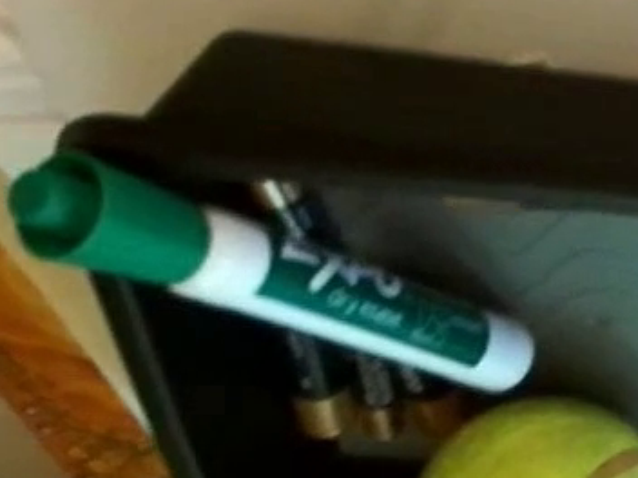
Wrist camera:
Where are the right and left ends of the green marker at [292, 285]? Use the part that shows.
[530, 364] and [10, 190]
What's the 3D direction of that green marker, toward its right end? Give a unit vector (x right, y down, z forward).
[0.67, 0.27, 0.69]
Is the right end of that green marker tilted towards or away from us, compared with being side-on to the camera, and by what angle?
45° away
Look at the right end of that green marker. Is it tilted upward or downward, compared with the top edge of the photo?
down
